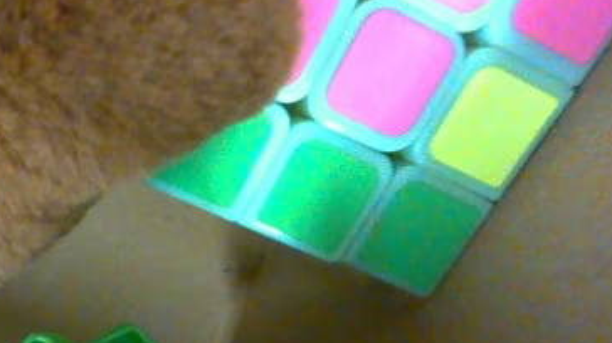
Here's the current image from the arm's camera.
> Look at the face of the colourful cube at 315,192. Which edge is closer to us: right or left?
the left edge
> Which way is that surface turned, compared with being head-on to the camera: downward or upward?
downward
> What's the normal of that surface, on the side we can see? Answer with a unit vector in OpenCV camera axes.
[0.32, 0.26, -0.91]
